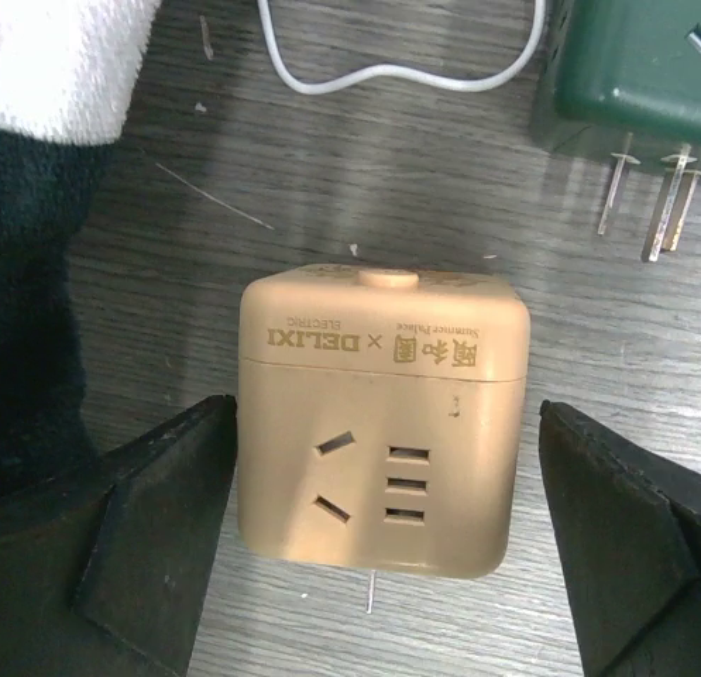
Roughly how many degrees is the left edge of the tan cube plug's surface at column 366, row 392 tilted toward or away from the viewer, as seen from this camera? 8° away
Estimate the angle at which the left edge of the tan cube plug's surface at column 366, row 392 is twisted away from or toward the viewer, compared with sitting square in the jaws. 5° away
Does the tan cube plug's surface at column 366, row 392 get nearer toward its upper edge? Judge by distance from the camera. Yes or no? Yes
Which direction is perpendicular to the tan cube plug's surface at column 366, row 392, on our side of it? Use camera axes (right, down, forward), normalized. x=-0.17, y=0.17, z=-0.97
